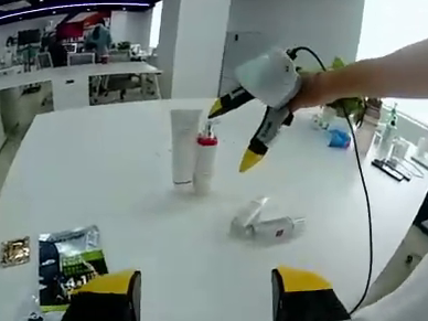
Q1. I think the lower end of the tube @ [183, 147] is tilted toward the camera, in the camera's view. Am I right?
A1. No

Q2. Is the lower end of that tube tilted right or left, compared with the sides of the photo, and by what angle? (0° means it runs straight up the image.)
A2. 2° left

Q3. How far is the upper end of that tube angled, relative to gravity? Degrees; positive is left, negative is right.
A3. 2

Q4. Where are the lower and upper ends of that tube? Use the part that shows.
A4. [182, 186] and [184, 109]

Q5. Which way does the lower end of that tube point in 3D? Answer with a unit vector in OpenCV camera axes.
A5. x=-0.08, y=0.91, z=0.40

